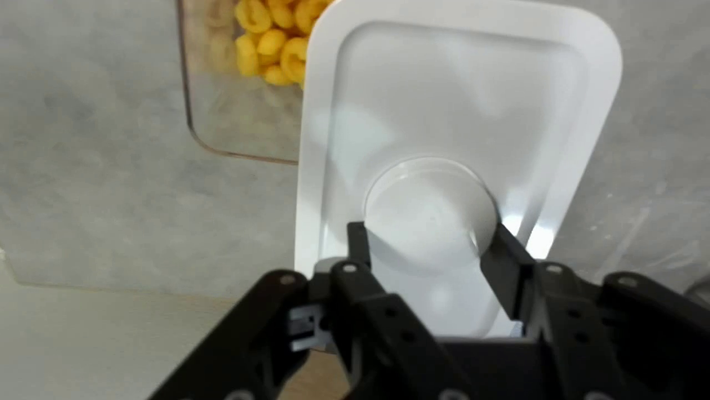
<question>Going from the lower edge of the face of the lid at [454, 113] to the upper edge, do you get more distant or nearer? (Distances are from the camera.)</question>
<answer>nearer</answer>
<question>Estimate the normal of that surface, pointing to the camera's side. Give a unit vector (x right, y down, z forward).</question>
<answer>[-0.06, 0.49, -0.87]</answer>
